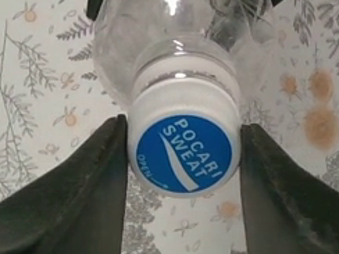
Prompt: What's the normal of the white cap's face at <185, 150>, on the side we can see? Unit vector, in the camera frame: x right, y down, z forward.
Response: (0.01, 0.52, -0.86)

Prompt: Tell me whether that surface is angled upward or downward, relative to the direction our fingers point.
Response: upward

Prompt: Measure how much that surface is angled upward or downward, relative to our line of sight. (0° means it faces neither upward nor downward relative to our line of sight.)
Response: downward by 34°

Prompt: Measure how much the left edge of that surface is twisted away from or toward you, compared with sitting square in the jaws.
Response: toward me by 3°

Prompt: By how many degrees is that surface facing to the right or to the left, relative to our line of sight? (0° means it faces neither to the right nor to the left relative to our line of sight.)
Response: to the right by 2°

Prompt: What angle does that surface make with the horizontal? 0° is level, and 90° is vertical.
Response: 41°

